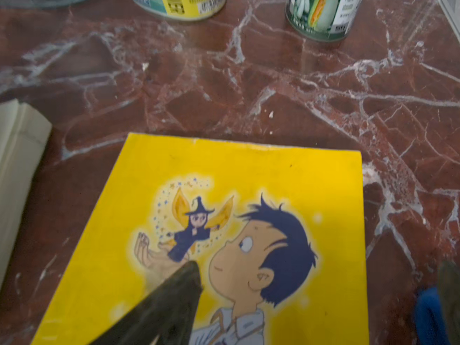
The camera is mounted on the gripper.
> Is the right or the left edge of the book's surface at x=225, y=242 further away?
Left.
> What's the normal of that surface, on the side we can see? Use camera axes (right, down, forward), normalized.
x=-0.15, y=-0.32, z=-0.93
